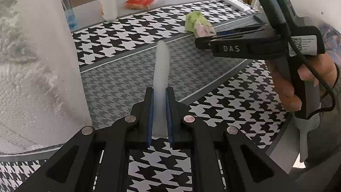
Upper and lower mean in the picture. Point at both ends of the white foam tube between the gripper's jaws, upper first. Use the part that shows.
<163, 40> and <158, 137>
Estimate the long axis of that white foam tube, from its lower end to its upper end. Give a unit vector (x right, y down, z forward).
[0.01, -0.92, 0.40]
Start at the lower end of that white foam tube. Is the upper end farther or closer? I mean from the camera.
Farther.
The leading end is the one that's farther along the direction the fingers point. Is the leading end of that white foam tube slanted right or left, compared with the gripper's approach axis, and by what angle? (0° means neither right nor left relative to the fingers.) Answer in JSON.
{"direction": "right", "degrees": 4}
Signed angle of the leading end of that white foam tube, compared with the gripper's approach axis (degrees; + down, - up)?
-35
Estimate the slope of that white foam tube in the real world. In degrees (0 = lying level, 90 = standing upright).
6°.
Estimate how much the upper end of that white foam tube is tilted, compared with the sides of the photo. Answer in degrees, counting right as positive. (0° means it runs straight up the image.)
3
